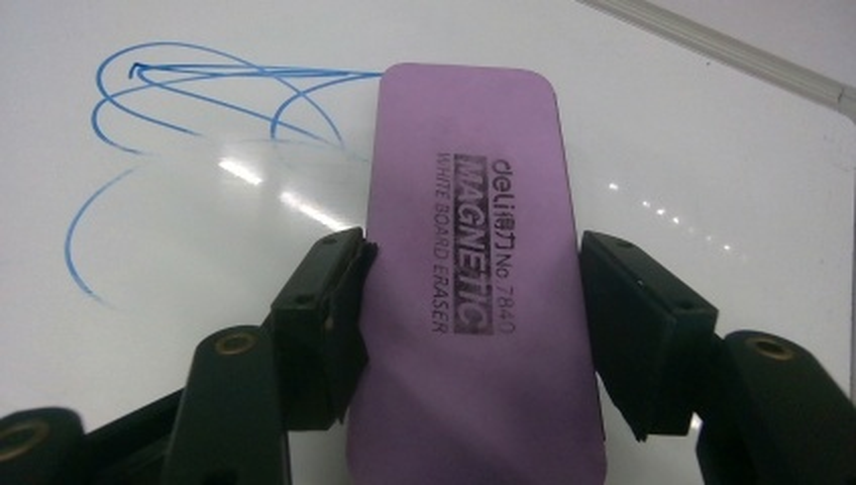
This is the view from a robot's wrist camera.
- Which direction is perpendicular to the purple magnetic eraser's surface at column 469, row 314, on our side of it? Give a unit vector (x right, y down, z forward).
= x=-0.01, y=-0.33, z=-0.94
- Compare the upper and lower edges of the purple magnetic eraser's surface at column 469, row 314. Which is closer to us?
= Lower.
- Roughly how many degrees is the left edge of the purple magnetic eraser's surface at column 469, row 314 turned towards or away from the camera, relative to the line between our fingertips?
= 1 degree away.
